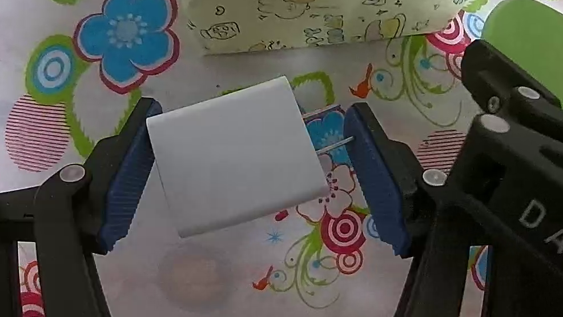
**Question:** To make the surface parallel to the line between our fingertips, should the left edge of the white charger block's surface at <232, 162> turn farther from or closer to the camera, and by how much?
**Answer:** Turn it 4 deg closer to the camera.

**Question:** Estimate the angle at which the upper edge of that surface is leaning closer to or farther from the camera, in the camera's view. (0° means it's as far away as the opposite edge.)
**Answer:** 7 deg farther from the camera.

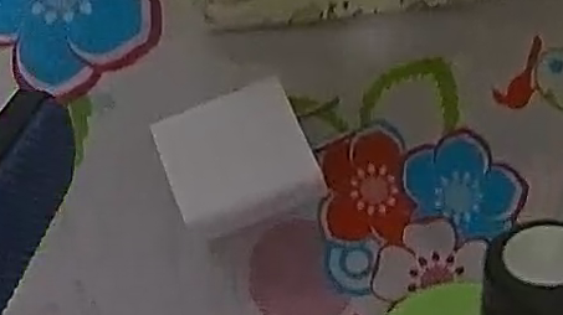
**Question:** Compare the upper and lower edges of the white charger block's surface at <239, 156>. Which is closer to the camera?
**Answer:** The lower edge.

